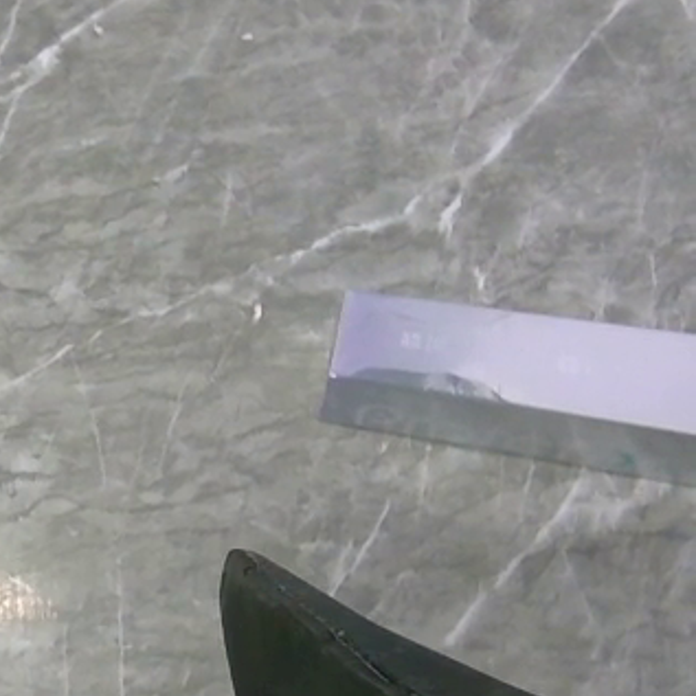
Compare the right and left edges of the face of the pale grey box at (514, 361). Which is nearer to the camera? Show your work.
Normal (right, down, forward): x=0.11, y=-0.40, z=-0.91
Result: left
